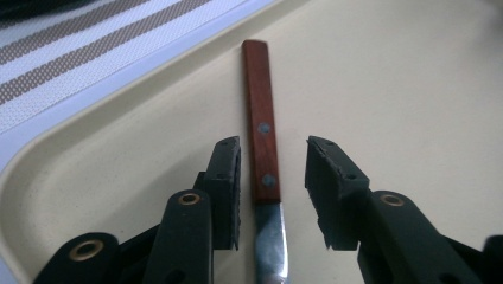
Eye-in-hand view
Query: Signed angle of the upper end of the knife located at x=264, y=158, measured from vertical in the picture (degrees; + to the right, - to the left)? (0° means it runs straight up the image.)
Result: -5
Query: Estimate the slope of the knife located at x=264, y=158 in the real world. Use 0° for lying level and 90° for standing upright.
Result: 2°
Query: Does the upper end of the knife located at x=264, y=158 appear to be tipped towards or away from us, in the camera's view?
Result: Away
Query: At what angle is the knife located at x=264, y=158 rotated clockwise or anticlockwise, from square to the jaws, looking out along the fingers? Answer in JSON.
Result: {"direction": "anticlockwise", "degrees": 4}
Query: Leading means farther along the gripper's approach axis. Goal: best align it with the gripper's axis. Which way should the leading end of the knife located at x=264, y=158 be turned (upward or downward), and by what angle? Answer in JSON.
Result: {"turn": "down", "degrees": 51}
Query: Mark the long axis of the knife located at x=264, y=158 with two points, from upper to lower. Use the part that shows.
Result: x=254, y=40 and x=274, y=283
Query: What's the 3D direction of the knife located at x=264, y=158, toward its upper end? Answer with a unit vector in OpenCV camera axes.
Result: (-0.06, -0.93, 0.37)
